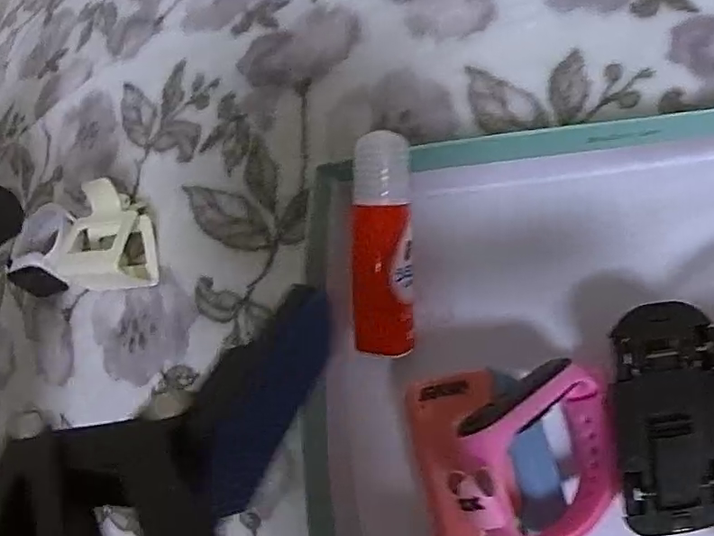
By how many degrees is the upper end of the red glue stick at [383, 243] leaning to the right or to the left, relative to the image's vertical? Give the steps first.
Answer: Ends: upper [385, 130]; lower [385, 356]
Result: 0 degrees.
